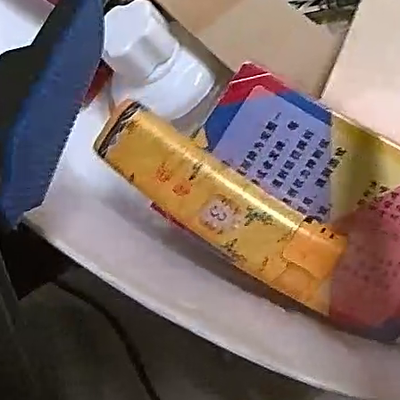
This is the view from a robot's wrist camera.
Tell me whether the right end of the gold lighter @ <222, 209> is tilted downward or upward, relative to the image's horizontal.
Down
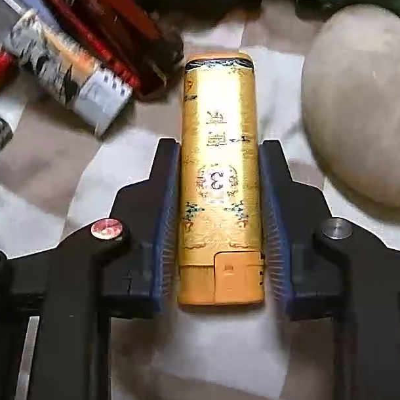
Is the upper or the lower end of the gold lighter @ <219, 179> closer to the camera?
Lower
